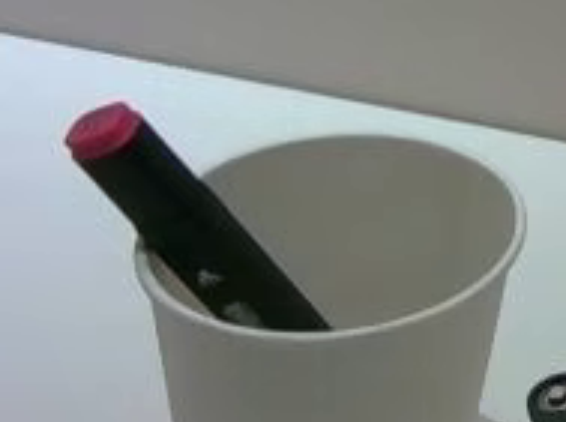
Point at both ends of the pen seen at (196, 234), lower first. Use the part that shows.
(304, 345) and (82, 117)
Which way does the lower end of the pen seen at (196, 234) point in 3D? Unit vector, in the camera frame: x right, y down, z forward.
x=0.58, y=0.70, z=0.43
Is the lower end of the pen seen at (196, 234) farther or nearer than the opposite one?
farther
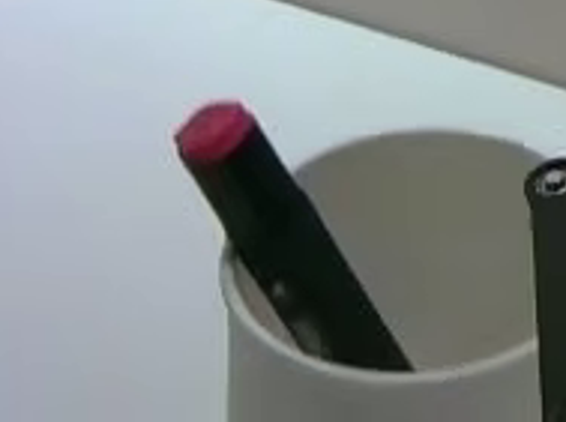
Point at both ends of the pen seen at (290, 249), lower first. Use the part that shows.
(385, 389) and (197, 110)
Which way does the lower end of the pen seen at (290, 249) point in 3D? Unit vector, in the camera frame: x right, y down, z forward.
x=0.50, y=0.73, z=0.46
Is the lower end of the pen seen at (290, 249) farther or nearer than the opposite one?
farther
